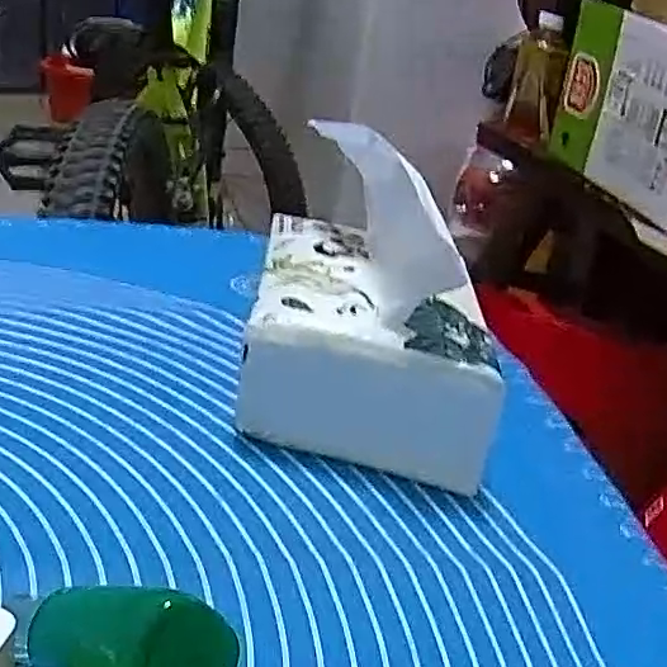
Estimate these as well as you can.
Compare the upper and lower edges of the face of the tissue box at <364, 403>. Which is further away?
Lower
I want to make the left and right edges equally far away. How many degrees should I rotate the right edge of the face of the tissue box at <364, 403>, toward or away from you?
0°
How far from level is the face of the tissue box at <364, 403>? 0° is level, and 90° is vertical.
89°
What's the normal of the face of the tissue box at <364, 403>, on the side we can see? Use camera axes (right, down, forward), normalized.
[-0.02, 0.36, -0.93]
